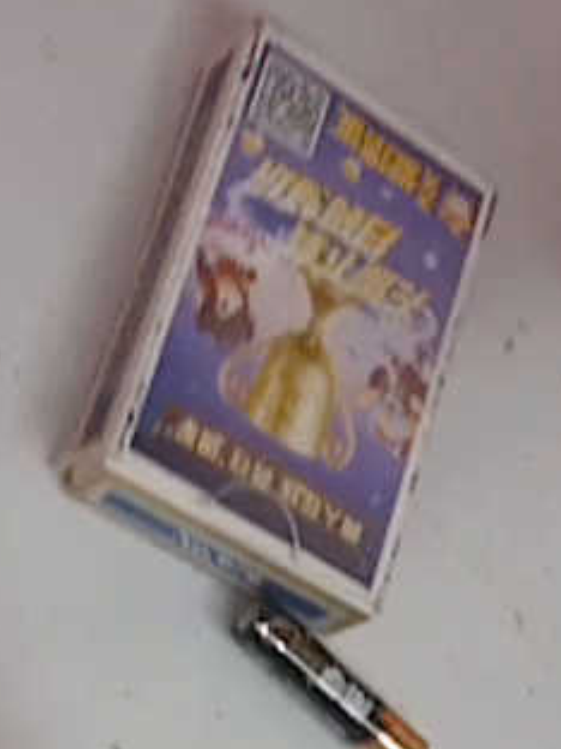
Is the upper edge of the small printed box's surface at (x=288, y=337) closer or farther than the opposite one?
Farther
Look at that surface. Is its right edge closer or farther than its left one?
Farther
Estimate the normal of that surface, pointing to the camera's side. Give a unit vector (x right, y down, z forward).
(0.51, -0.31, -0.80)
